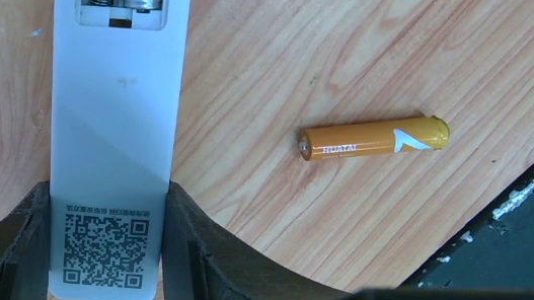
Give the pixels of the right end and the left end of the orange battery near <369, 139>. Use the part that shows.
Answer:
<449, 131> and <299, 146>
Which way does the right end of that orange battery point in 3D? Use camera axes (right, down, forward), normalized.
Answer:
x=0.96, y=-0.10, z=0.26
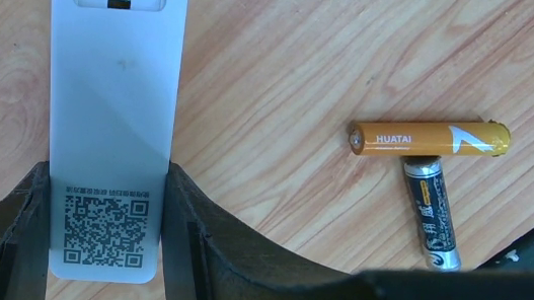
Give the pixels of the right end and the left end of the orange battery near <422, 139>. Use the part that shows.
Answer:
<510, 141> and <350, 137>
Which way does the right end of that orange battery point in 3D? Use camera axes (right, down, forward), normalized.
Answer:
x=0.97, y=0.02, z=0.24
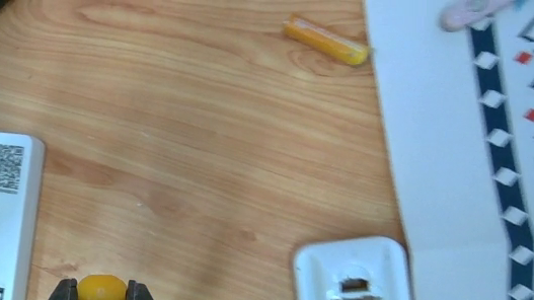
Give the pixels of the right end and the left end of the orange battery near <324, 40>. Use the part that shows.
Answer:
<365, 59> and <285, 22>
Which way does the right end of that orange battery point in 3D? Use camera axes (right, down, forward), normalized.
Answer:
x=0.85, y=0.52, z=-0.07
